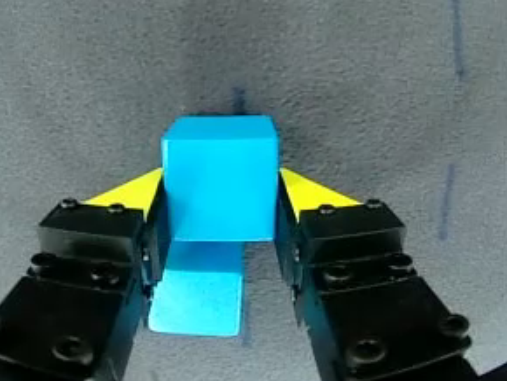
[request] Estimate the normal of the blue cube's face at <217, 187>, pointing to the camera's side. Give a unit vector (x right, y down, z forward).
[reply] (0.06, 0.41, -0.91)
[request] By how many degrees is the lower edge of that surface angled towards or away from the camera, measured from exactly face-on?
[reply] away by 24°
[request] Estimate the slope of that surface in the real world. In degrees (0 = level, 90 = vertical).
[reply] 2°
